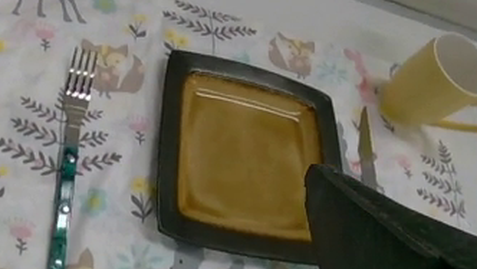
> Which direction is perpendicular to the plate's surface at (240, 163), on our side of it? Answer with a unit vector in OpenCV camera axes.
[0.46, -0.40, -0.79]
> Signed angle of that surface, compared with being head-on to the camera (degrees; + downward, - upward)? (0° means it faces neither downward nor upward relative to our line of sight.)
-24
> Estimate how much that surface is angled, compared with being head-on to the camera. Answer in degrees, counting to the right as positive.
30
